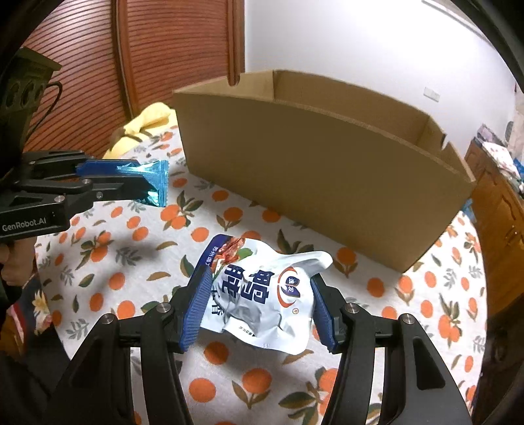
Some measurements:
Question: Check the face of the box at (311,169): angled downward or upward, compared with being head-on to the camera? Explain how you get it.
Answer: Normal (right, down, forward): x=-0.55, y=0.63, z=-0.55
Result: downward

